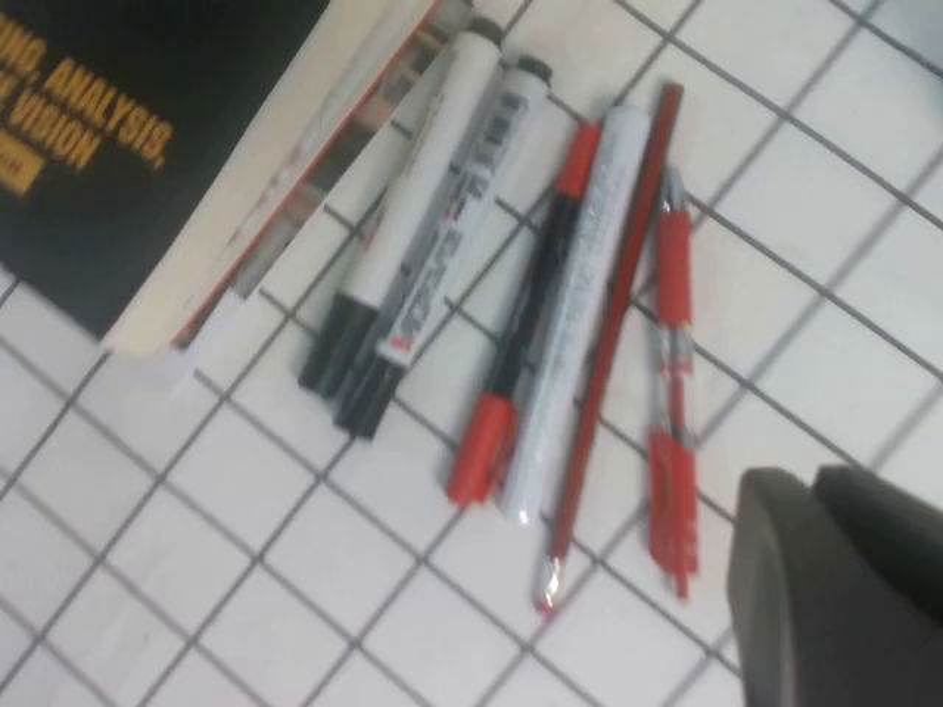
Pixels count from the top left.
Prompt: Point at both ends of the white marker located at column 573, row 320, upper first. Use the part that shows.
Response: column 633, row 108 and column 516, row 521

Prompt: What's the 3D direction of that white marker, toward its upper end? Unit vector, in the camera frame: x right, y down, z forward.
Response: (0.27, -0.96, -0.01)

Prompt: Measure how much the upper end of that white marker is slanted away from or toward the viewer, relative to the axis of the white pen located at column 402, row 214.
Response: toward the viewer by 1°

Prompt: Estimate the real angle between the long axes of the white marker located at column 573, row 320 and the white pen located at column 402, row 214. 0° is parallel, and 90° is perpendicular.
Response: 11°

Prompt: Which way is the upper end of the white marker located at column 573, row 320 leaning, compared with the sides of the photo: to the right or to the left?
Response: to the right

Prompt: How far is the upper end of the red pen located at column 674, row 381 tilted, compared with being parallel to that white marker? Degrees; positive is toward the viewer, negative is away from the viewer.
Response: 1

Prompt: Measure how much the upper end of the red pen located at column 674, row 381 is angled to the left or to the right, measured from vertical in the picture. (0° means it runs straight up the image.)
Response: 0°

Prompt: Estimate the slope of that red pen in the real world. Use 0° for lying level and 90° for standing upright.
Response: 1°

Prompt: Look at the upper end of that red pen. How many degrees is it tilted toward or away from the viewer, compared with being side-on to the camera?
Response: away from the viewer by 1°

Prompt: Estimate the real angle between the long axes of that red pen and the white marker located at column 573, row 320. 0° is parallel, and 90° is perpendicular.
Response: 15°

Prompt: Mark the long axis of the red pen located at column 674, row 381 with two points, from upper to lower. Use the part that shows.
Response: column 676, row 166 and column 673, row 597

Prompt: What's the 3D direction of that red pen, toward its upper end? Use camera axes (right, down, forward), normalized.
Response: (0.01, -1.00, 0.04)

